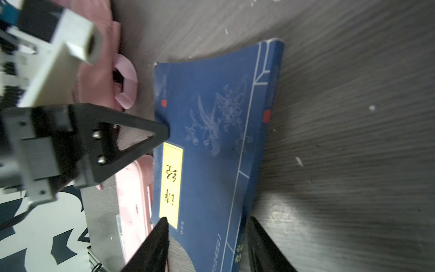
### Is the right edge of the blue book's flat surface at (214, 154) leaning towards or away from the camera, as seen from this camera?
towards the camera

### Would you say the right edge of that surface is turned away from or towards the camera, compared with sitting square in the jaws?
towards the camera

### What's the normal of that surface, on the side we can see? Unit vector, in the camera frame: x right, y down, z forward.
(-0.64, 0.04, -0.76)

